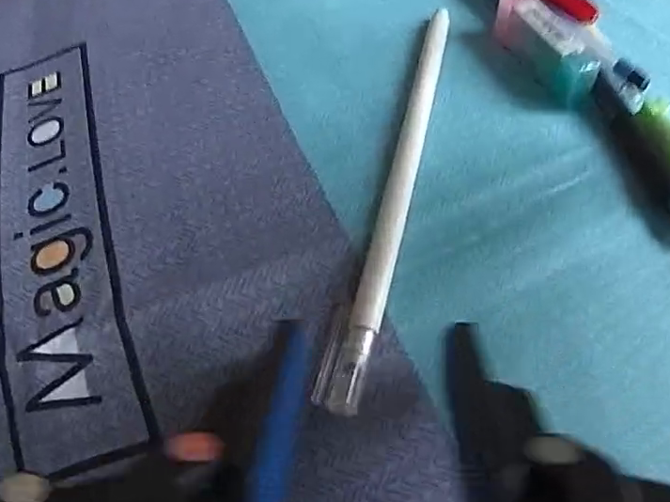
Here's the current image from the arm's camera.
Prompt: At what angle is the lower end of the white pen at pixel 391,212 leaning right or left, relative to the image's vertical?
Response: 15 deg left

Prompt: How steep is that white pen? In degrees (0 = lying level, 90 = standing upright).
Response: 0 deg

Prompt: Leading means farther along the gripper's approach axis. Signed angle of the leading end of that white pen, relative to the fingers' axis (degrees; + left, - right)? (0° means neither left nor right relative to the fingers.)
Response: -16

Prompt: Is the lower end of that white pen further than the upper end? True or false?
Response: false

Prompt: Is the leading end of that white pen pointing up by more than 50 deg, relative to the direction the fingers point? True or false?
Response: false

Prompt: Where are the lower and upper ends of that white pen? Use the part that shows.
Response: 336,415 and 444,9

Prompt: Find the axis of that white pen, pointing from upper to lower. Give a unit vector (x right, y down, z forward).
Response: (-0.26, 0.82, -0.51)

